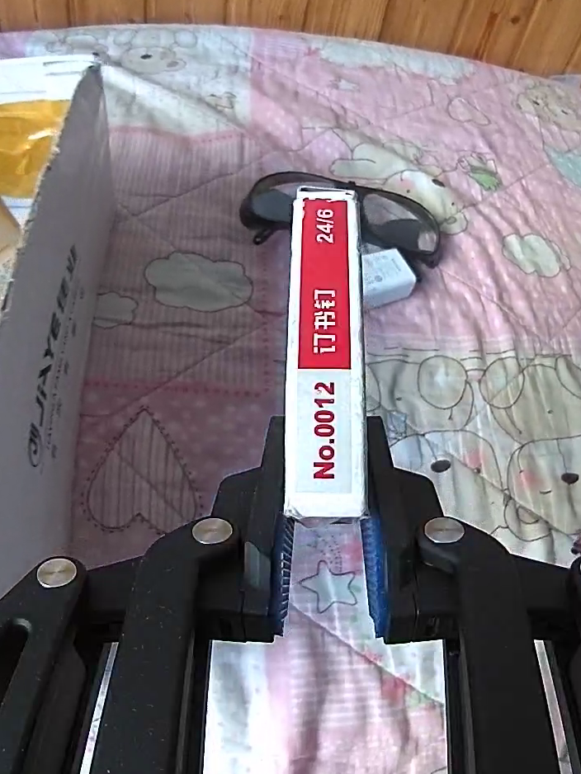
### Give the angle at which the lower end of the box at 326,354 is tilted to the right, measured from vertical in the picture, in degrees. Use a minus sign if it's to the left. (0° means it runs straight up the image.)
0

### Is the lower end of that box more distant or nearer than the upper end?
nearer

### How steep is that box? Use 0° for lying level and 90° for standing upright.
8 deg

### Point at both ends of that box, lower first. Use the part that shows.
326,519 and 326,189

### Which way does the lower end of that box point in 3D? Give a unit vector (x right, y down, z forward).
(-0.03, 0.96, -0.29)

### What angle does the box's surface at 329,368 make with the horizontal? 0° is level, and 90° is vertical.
14 deg

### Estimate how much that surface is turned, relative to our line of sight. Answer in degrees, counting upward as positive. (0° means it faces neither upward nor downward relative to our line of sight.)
19

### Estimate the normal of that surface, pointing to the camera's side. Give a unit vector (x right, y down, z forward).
(-0.07, -0.30, -0.95)

